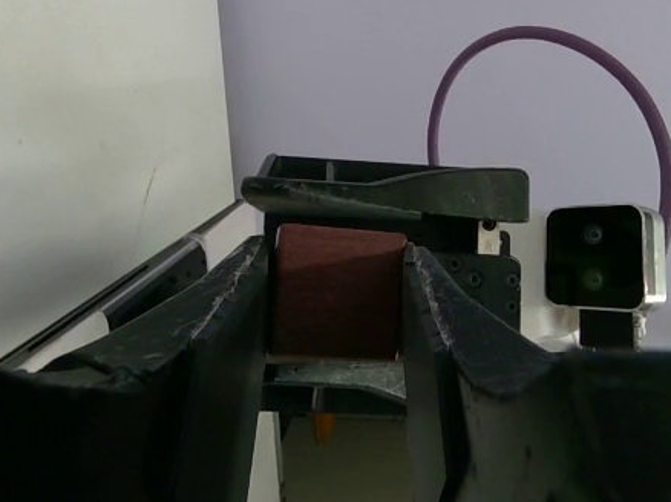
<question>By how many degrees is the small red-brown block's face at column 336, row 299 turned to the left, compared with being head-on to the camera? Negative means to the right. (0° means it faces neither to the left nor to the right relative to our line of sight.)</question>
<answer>2</answer>
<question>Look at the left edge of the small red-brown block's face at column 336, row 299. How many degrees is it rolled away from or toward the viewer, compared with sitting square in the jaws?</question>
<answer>0 deg</answer>
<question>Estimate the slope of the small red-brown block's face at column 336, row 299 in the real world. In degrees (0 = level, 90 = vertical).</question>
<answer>82 deg</answer>
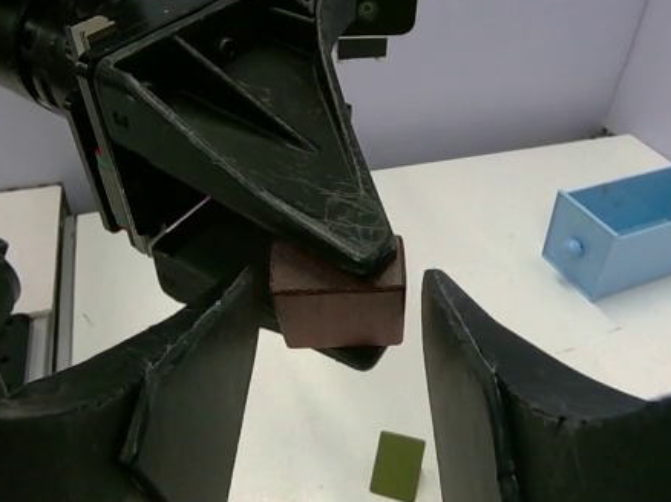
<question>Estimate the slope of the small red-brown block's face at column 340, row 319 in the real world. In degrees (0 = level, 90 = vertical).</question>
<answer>78 deg</answer>
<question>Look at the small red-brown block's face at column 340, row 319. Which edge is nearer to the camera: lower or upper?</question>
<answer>the upper edge</answer>
